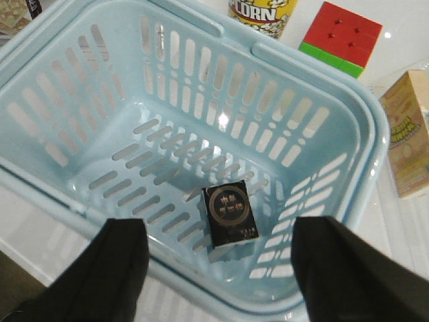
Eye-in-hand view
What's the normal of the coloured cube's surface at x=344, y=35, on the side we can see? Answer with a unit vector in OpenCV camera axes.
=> x=0.09, y=-0.38, z=-0.92
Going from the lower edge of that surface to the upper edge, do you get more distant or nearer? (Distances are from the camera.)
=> More distant
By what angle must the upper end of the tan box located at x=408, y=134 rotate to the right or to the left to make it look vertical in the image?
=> Turn it right by 3°
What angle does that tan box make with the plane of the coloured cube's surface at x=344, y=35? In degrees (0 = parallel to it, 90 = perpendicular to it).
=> 16°
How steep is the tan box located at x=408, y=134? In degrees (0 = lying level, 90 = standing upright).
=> 17°
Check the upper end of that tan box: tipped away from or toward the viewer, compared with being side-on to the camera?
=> Away
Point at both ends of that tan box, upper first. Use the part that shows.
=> x=405, y=71 and x=412, y=198
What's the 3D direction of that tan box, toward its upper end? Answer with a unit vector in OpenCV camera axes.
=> x=0.02, y=-0.99, z=0.11
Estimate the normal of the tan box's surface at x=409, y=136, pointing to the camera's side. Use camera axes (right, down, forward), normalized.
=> x=-0.99, y=-0.02, z=-0.11
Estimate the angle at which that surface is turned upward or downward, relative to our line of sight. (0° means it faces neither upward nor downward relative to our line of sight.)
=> Up by 4°
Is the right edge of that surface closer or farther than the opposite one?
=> Closer
